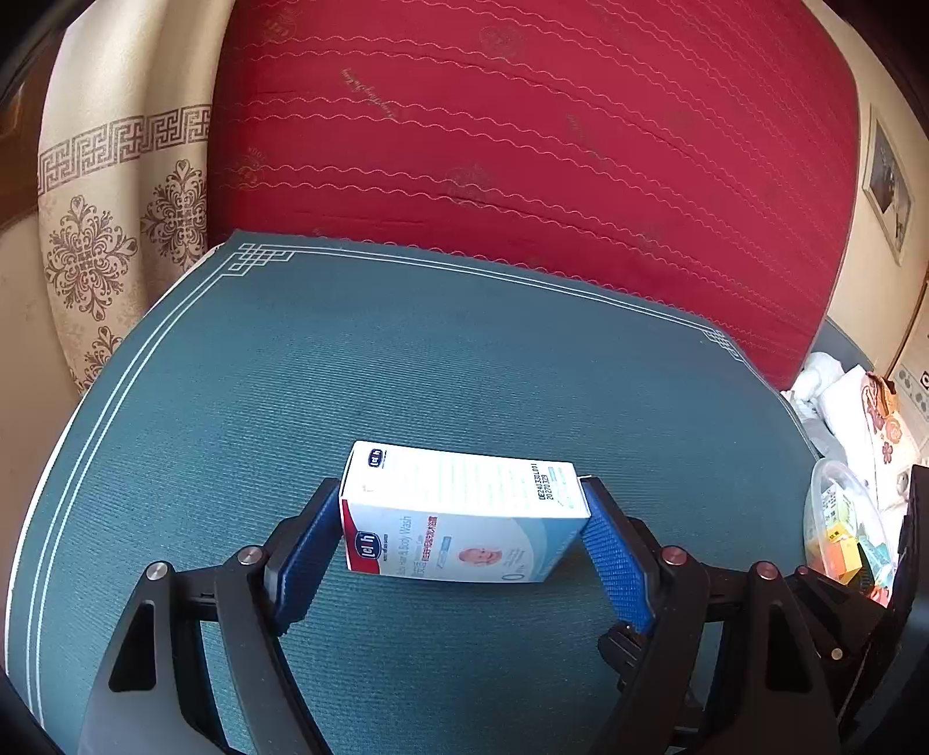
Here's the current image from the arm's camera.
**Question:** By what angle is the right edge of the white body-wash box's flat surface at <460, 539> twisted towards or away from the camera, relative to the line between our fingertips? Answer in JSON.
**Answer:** {"direction": "away", "degrees": 2}

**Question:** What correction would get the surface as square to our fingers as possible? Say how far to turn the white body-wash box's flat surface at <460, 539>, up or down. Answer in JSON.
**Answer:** {"turn": "up", "degrees": 15}

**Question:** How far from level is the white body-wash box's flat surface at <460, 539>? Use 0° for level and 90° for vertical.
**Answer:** 79°.

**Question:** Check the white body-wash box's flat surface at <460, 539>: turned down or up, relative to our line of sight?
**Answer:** Down.

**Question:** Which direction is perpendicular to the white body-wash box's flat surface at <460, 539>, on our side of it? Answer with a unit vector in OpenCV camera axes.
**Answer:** [0.05, 0.48, -0.88]

